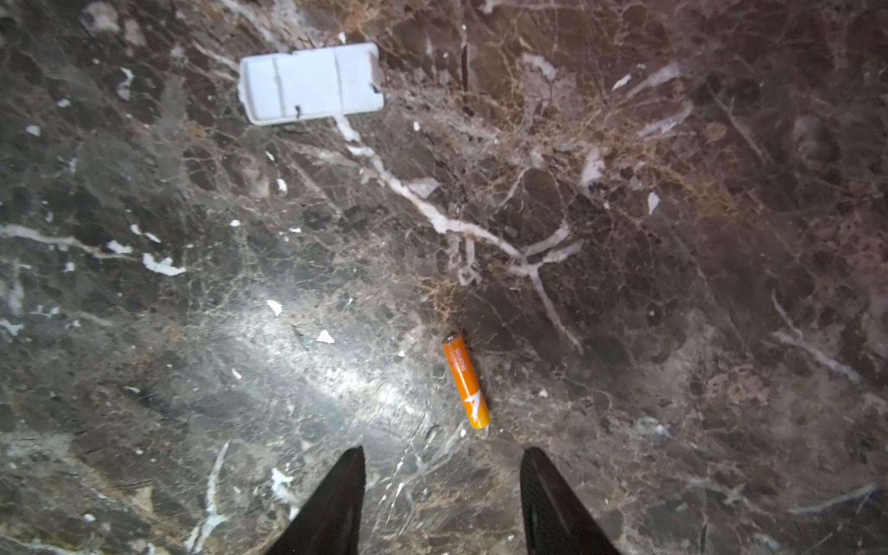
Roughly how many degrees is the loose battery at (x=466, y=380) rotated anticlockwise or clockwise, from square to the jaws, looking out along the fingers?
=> 21° anticlockwise
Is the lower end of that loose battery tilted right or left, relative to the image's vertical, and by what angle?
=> 18° right
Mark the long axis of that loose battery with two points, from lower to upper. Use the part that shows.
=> (x=482, y=429) and (x=451, y=335)
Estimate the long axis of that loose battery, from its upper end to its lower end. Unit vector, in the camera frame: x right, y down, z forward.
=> [0.33, 0.94, 0.04]
